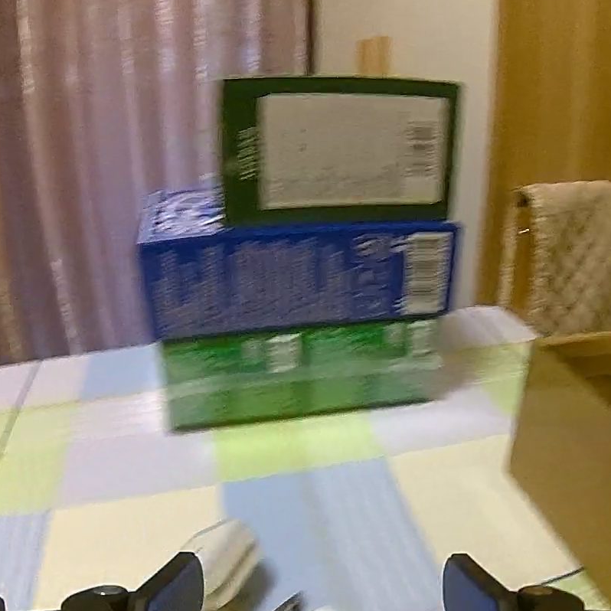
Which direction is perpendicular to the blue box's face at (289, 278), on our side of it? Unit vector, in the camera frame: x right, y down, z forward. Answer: [0.21, 0.37, -0.90]
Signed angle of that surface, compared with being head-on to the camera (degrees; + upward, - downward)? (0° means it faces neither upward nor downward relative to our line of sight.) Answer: -19
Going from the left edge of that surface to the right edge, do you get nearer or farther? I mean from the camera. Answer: farther
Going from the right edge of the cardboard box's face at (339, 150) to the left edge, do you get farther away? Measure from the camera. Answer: no
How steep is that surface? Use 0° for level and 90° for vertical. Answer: 89°
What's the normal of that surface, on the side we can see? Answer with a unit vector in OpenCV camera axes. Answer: [0.21, 0.38, -0.90]
